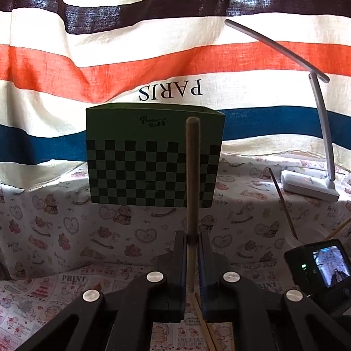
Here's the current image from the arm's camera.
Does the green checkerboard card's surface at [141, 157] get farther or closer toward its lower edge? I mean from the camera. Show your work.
Normal (right, down, forward): [0.05, 0.39, -0.92]
Result: Farther
